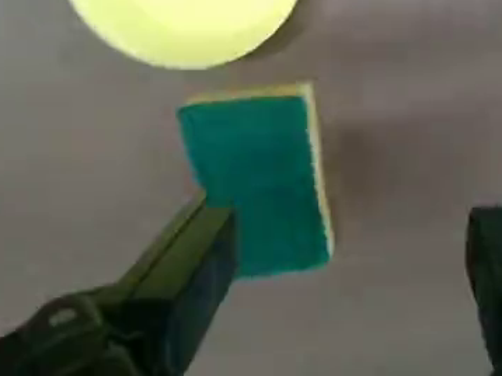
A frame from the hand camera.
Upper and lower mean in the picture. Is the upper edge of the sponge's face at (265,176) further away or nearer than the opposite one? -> nearer
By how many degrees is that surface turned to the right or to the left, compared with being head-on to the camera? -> 13° to the left
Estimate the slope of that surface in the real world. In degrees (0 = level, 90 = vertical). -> 1°
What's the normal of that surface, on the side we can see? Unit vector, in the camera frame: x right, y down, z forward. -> (-0.22, 0.41, -0.89)
